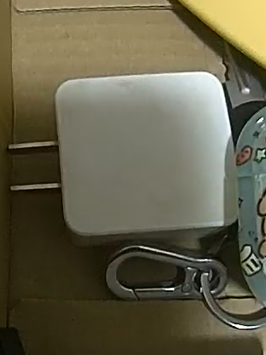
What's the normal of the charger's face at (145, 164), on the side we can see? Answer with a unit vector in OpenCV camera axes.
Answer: (0.05, -0.27, -0.96)
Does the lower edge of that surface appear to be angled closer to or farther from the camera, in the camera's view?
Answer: Closer.
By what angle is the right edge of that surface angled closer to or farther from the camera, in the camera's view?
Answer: 5 degrees farther.
